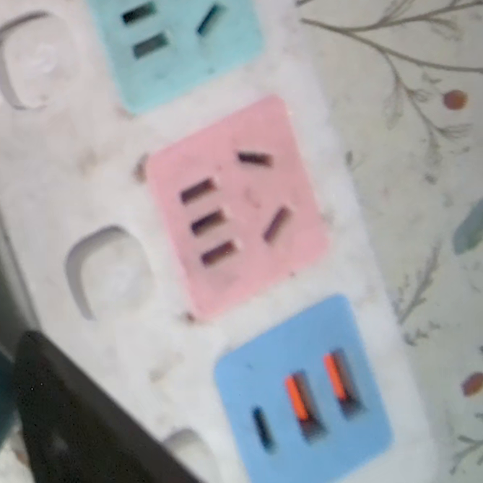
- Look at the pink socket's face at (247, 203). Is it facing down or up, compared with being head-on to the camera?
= Down.
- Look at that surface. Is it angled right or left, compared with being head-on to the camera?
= Right.
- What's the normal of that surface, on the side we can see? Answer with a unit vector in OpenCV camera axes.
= [0.74, 0.21, -0.63]
